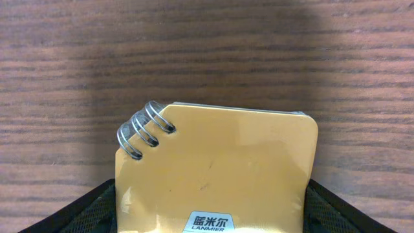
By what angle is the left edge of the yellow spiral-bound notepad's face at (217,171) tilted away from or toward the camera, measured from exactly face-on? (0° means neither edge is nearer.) toward the camera by 4°
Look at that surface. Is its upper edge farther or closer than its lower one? closer
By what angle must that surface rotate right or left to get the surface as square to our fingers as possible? turn it left by 1°
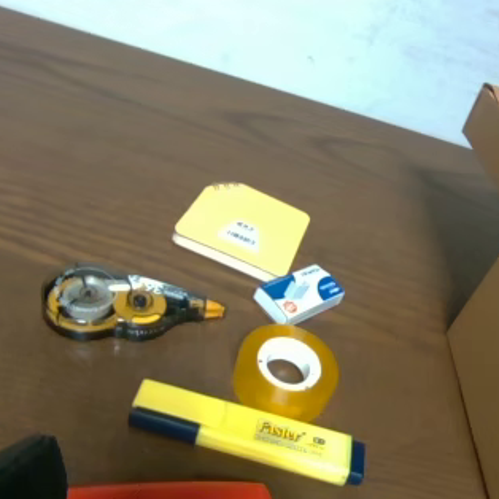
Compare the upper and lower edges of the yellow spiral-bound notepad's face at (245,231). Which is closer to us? the lower edge
